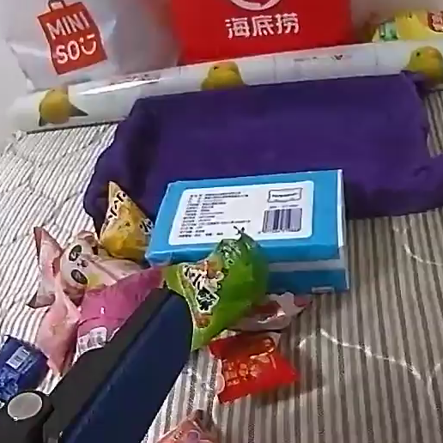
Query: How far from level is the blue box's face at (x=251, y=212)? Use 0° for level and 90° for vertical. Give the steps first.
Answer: Normal (right, down, forward): [-0.25, -0.70, -0.67]
Up: [-0.24, -0.72, -0.65]
Result: 2 degrees
